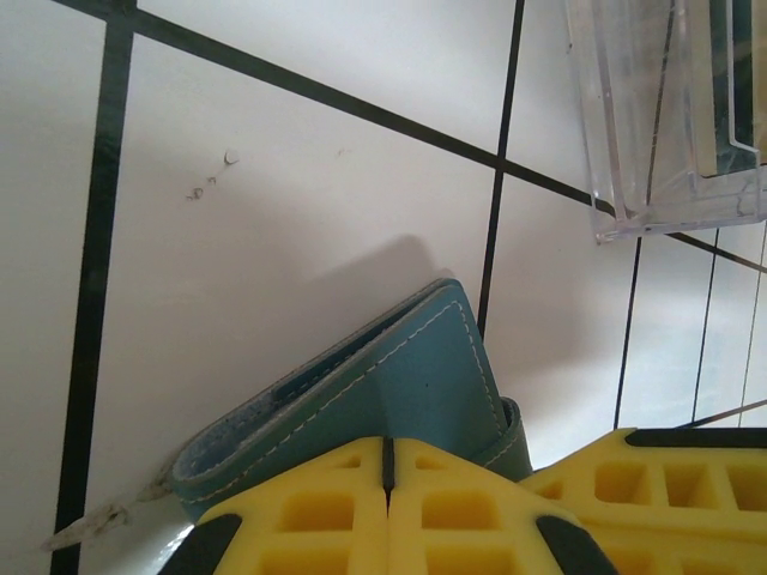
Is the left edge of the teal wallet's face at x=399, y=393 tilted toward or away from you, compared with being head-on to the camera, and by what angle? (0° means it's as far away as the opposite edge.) toward me by 42 deg
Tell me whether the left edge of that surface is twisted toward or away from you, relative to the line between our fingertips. toward me
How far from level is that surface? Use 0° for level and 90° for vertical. 2 deg
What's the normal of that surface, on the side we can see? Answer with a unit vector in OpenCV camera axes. (0.63, 0.06, -0.78)
